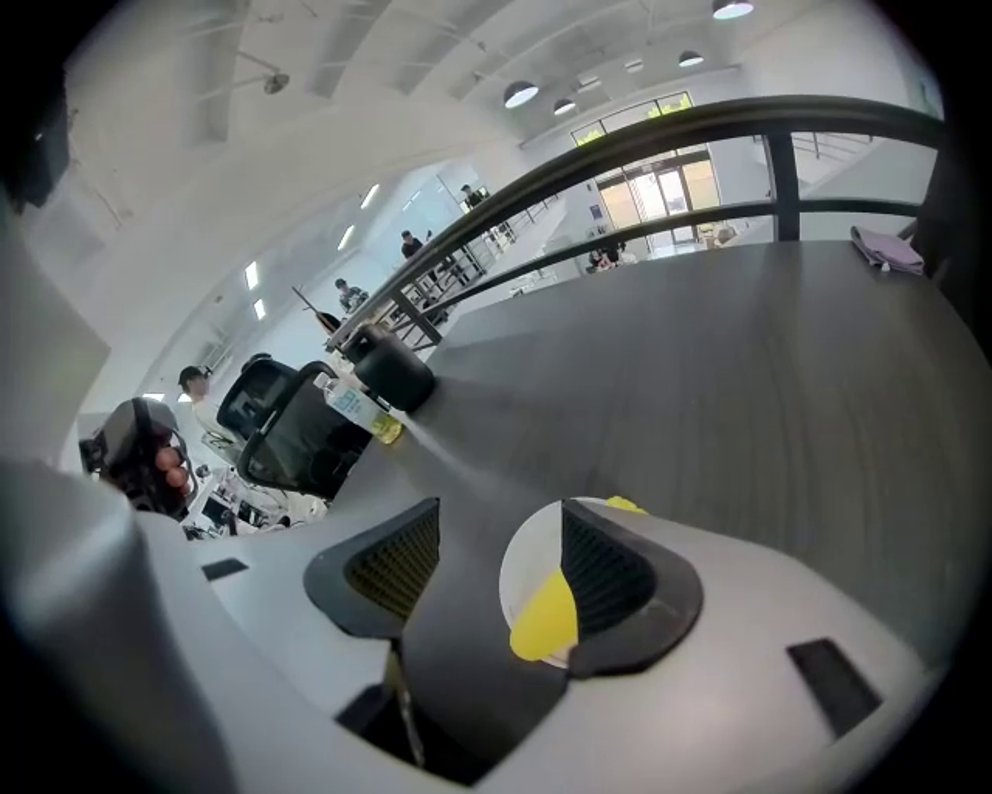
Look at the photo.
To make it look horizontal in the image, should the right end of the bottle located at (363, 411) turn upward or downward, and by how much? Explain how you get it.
Ends: right (398, 436); left (327, 385)
Result: Turn it 36° upward.
